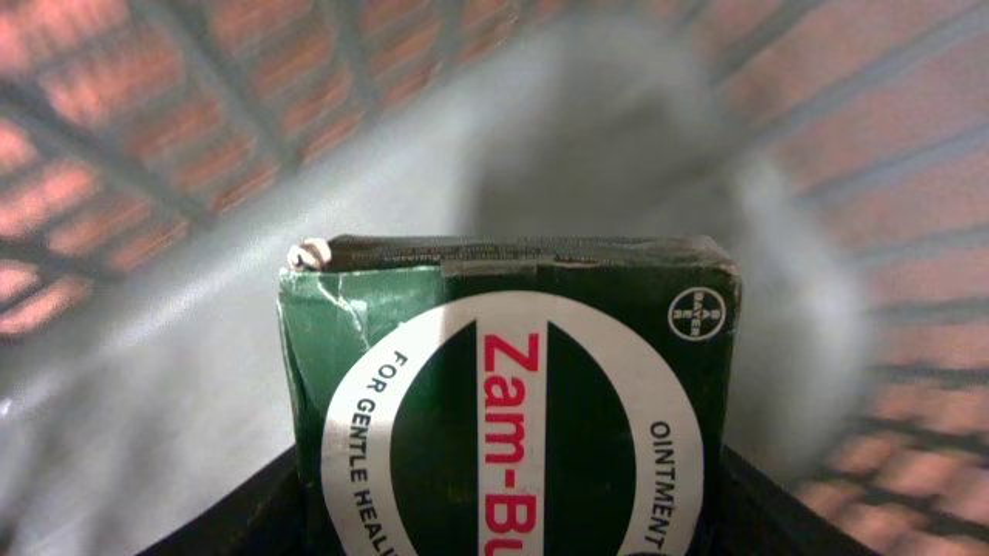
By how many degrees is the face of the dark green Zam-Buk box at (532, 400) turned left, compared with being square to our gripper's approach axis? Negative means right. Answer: 0
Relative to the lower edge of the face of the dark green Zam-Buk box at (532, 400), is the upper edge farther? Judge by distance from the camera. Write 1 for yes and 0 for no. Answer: 0
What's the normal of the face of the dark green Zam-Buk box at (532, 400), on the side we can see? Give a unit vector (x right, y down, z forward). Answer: (0.00, 0.17, -0.99)
